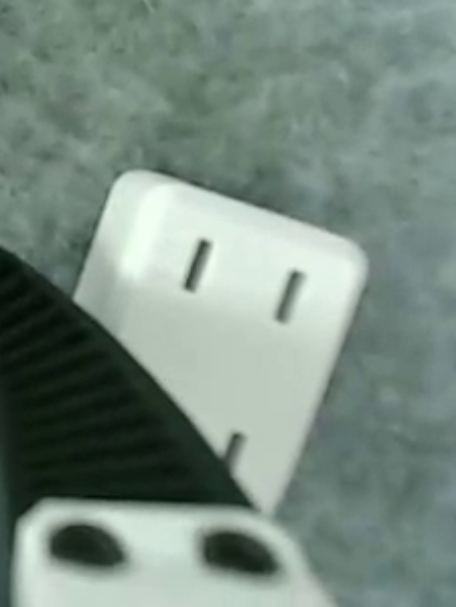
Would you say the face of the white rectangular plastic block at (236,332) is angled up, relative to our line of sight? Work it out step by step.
Normal (right, down, forward): [0.23, 0.33, -0.92]
Result: no
